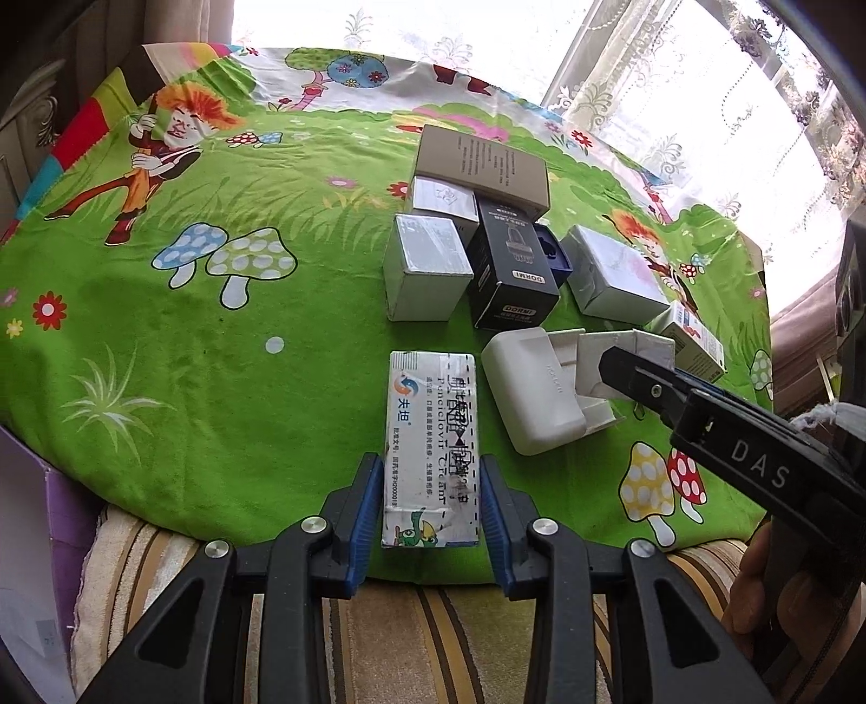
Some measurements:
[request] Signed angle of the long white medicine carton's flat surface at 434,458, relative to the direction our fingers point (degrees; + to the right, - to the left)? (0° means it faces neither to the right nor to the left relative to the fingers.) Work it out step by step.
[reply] Normal (right, down, forward): [0.12, -0.47, -0.87]
Fingers: [-0.03, -0.20, 0.98]
Result: 7
